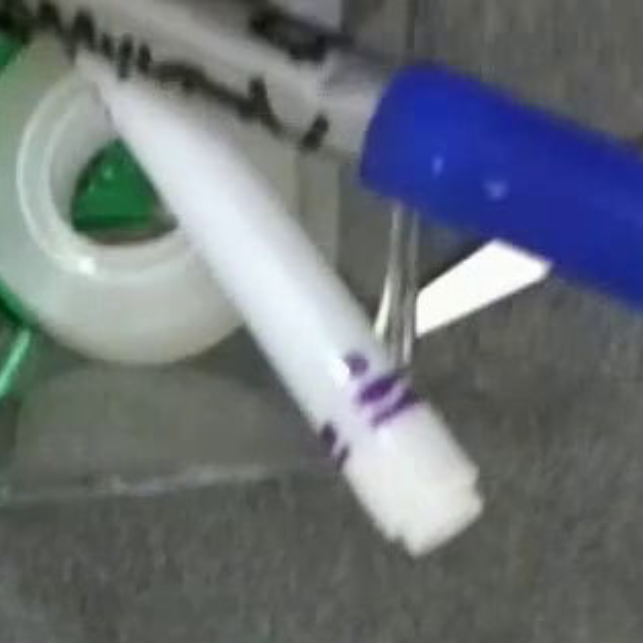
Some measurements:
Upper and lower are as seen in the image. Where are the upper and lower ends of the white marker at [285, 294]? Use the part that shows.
[104, 36] and [454, 536]
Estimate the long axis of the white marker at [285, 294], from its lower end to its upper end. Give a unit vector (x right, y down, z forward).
x=-0.57, y=-0.78, z=0.26
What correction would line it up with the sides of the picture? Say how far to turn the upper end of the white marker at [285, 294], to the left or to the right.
turn it 35 degrees right
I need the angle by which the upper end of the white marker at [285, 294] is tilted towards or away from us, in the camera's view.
17 degrees away
